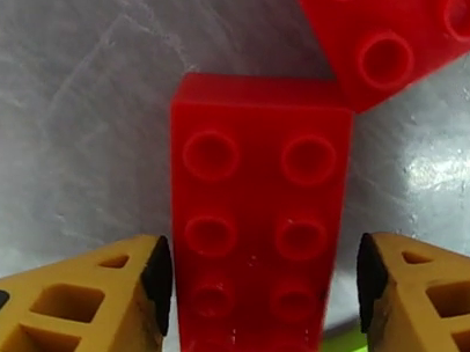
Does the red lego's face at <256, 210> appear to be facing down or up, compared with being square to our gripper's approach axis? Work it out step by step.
Normal (right, down, forward): [-0.06, 0.40, -0.92]
Fingers: [0.05, -0.72, 0.69]
Result: up

